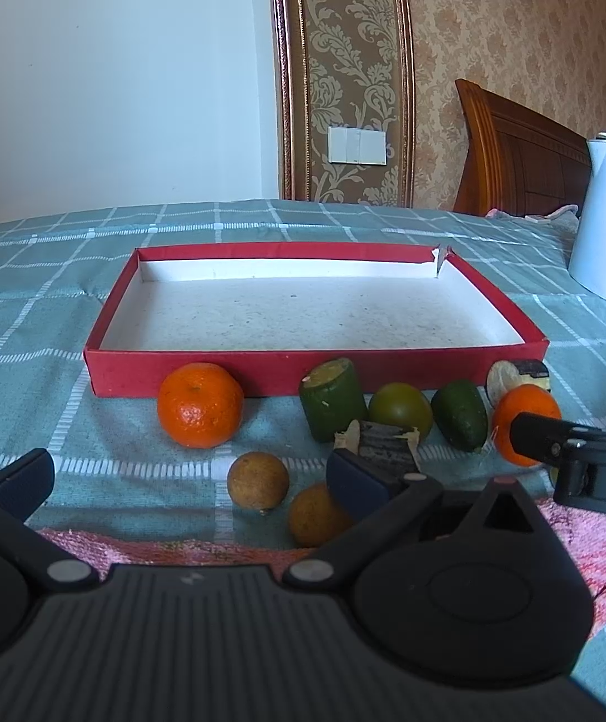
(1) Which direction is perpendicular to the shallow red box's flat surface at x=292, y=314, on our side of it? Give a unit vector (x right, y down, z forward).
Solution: [0.10, -0.82, -0.56]
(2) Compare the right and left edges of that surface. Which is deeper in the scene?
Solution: the right edge
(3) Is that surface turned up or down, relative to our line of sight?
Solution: up
